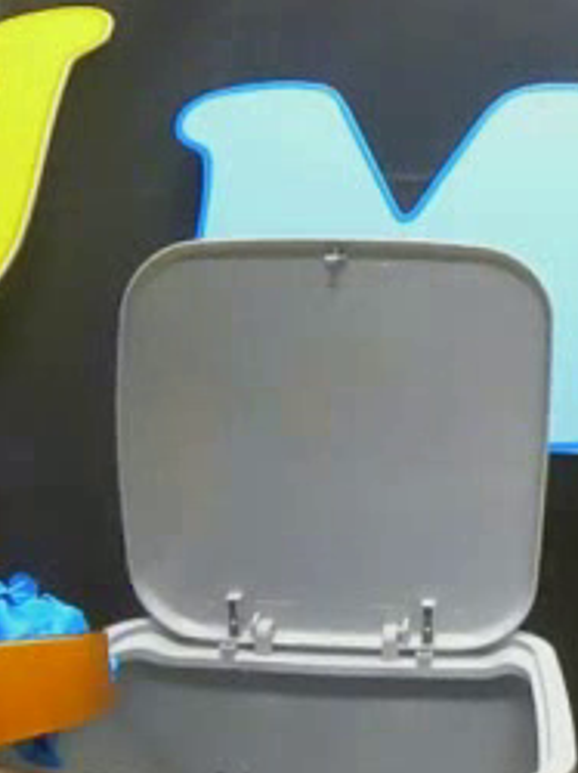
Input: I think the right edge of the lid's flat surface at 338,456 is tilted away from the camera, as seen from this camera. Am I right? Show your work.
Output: Normal (right, down, forward): x=-0.21, y=0.11, z=-0.97
Result: No
